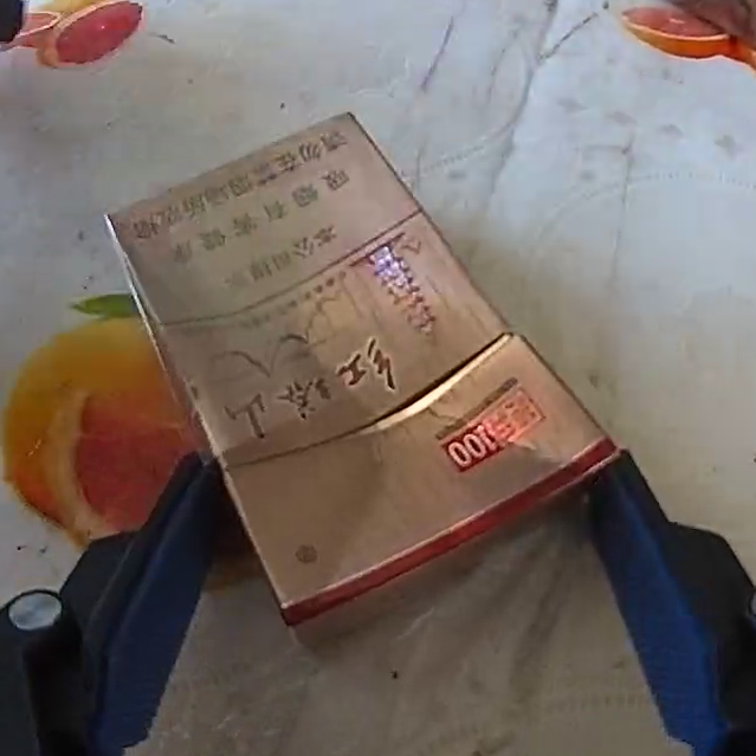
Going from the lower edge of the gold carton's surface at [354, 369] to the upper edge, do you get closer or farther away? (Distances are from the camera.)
farther away
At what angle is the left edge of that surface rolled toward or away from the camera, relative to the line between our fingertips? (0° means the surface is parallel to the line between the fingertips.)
2 deg away
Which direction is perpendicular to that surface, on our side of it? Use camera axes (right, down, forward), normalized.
[-0.07, -0.47, -0.88]
